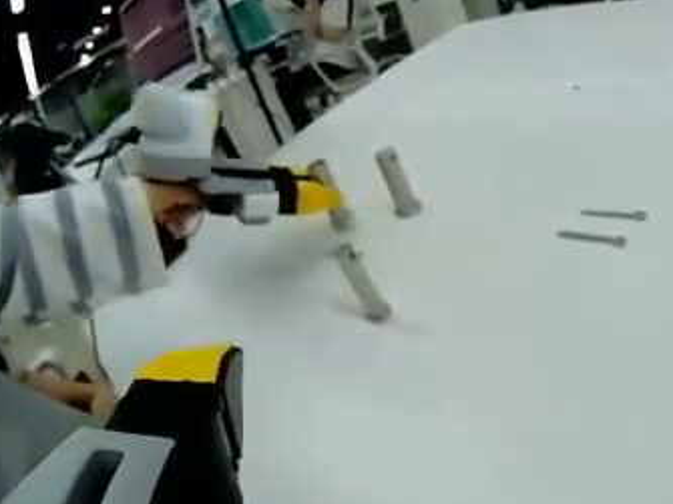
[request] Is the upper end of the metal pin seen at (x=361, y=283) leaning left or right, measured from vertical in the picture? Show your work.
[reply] Ends: upper (x=340, y=246); lower (x=383, y=319)
Result: Left
